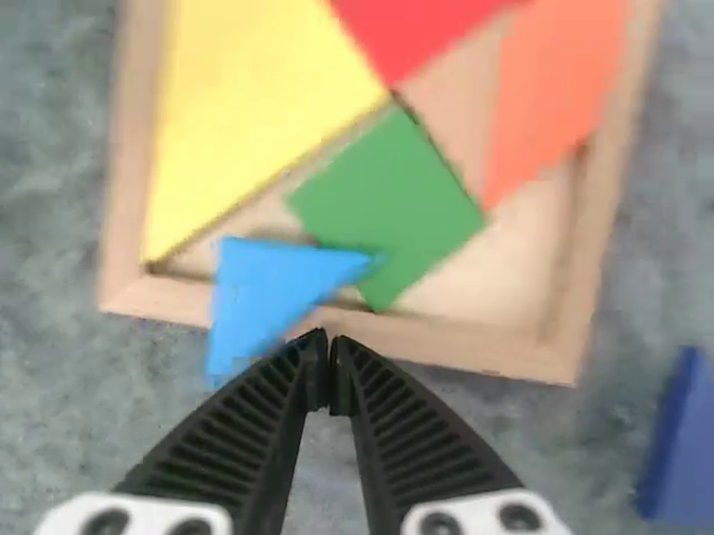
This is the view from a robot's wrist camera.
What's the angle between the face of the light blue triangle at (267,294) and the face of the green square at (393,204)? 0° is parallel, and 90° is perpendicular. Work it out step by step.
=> Normal (right, down, forward): [0.04, 0.12, -0.99]
Other normal: [0.07, 0.13, -0.99]
Result: 1 degree
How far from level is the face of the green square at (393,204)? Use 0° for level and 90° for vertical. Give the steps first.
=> Normal (right, down, forward): [0.07, 0.13, -0.99]
Up: [0.06, 0.12, -0.99]
Result: 1 degree
